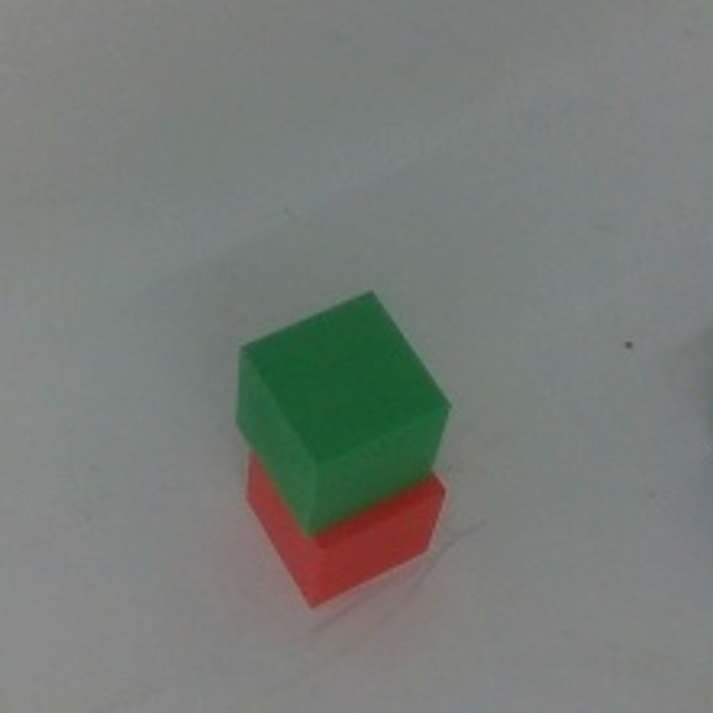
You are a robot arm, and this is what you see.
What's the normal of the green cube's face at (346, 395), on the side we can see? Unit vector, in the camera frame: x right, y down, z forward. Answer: x=0.07, y=-0.46, z=-0.88
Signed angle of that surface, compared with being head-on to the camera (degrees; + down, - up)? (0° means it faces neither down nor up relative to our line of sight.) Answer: -26
